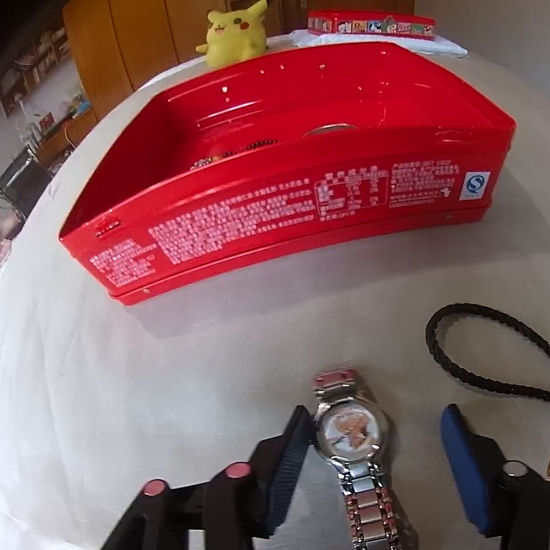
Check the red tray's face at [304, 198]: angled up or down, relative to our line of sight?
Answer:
down
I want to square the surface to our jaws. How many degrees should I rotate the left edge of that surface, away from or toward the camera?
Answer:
turn it 16 degrees away from the camera
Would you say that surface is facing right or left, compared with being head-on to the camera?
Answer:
right
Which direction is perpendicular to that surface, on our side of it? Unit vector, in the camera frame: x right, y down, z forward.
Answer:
(0.09, 0.76, -0.64)
